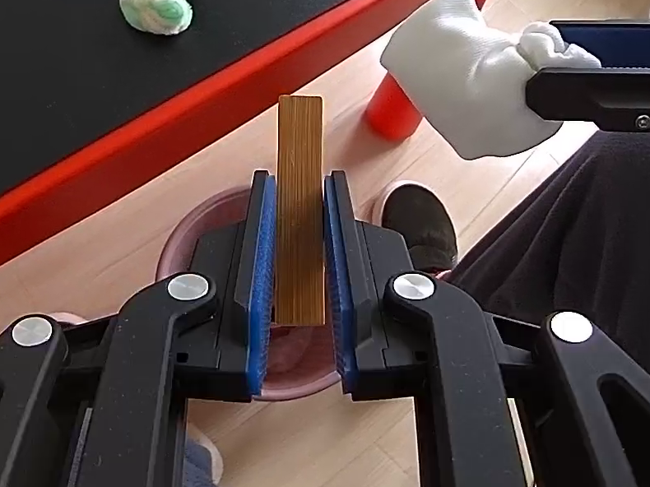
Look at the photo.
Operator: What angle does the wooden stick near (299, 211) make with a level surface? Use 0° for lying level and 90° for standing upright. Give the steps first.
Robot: Ends: lower (301, 325); upper (298, 95)
Axis, upper to lower (right, down, forward): [0.03, 0.99, -0.14]
Up: [0.22, -0.26, -0.94]
Result: 7°
